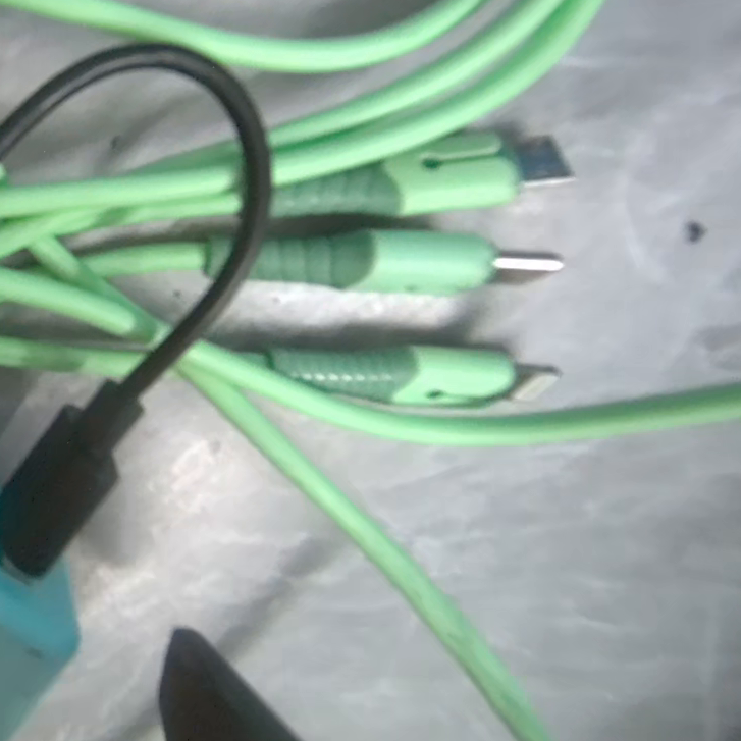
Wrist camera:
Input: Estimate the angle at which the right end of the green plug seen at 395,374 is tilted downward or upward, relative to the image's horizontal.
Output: 3° downward.
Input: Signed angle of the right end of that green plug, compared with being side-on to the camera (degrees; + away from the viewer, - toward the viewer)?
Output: 33
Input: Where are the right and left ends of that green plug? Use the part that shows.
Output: 556,382 and 263,368
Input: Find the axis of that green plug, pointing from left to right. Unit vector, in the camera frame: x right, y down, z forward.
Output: [0.86, 0.02, 0.51]
